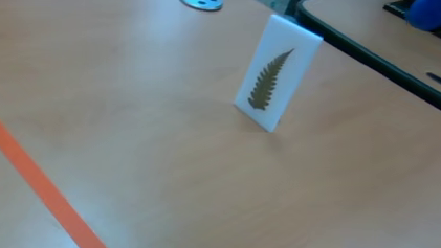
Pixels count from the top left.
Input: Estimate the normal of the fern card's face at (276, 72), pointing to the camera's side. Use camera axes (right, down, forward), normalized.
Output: (-0.56, 0.07, -0.82)
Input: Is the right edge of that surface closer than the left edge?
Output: Yes
